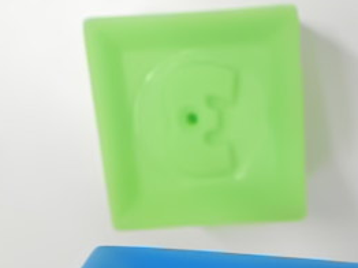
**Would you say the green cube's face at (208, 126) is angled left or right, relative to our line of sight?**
left

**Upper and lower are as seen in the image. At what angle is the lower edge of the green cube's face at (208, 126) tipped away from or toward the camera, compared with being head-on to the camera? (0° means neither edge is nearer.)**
away by 4°

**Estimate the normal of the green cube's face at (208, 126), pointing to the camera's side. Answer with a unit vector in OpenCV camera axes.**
[-0.18, 0.09, -0.98]

